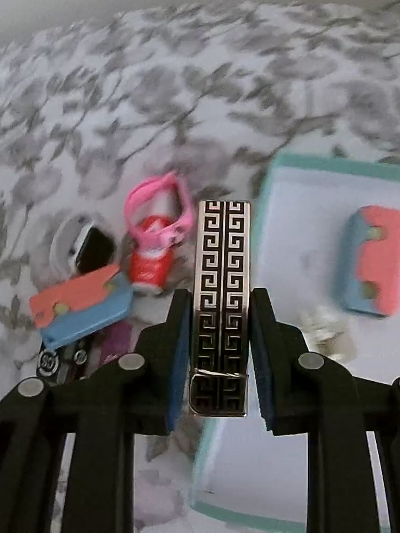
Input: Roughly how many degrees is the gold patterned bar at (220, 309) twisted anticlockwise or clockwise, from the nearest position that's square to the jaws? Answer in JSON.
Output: {"direction": "clockwise", "degrees": 2}
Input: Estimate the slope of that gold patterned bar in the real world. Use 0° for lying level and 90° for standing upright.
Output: 10°.
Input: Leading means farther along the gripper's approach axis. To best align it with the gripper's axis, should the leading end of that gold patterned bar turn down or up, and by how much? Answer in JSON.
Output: {"turn": "down", "degrees": 56}
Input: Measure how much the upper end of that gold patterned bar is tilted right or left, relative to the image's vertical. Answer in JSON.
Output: {"direction": "right", "degrees": 2}
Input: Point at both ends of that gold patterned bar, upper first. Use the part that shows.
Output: (224, 200) and (216, 416)
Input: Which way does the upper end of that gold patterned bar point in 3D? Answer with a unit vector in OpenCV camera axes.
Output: [0.05, -0.99, 0.16]
